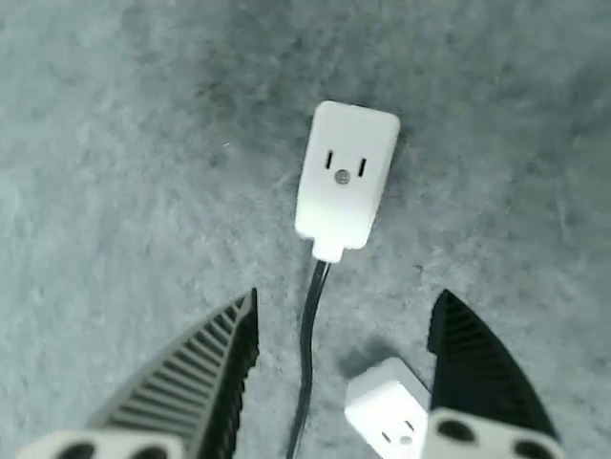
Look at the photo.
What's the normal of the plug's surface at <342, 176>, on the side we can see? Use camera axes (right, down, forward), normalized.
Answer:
[-0.24, 0.23, -0.94]
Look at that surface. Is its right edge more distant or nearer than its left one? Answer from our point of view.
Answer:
Nearer
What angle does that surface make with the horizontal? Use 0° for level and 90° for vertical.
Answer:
4°
